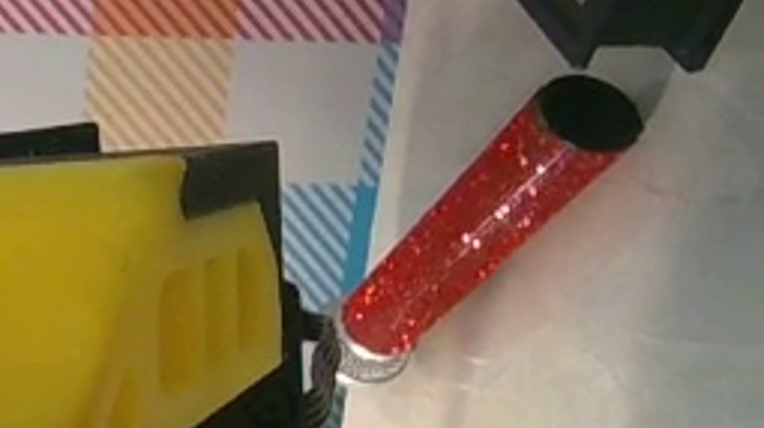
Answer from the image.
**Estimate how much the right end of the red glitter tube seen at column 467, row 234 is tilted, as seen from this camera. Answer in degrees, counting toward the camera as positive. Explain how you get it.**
Ends: right column 615, row 87; left column 335, row 365
Axis, left to right (right, down, forward): x=0.40, y=-0.52, z=-0.75
Result: 49

